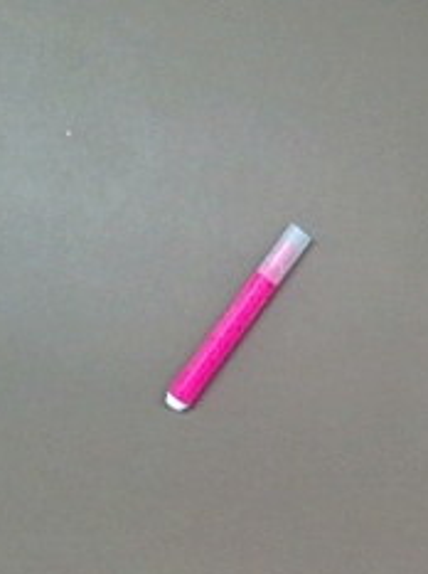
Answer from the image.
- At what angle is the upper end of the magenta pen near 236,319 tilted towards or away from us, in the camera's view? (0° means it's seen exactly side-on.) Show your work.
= Ends: upper 301,229; lower 173,409
Axis, lower to upper (right, down, forward): [0.59, -0.81, 0.03]
Result: 1° away from us
